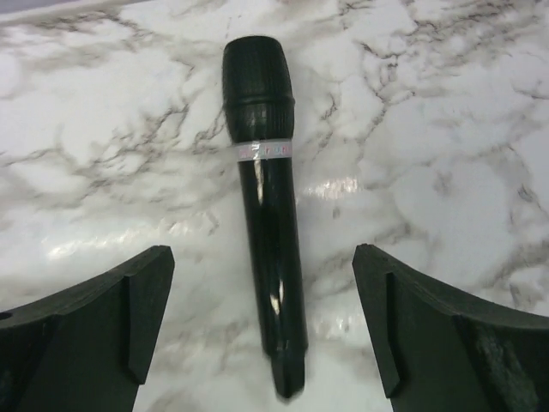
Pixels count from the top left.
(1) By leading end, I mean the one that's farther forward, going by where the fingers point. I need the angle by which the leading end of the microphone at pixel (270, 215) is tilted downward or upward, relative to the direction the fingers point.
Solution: 49° up.
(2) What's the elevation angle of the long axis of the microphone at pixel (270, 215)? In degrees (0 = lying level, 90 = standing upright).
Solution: 5°.
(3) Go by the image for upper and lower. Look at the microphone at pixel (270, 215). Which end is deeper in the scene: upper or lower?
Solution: Lower.
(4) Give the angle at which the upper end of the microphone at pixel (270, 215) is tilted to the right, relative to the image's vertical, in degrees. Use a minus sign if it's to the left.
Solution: -6
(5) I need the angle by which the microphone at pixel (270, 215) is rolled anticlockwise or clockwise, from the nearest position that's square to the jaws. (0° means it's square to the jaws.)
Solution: 7° anticlockwise.
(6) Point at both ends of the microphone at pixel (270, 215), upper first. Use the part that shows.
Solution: (251, 36) and (289, 399)
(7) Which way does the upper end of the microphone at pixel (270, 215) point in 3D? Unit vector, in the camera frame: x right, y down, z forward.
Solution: (-0.10, -0.98, -0.15)
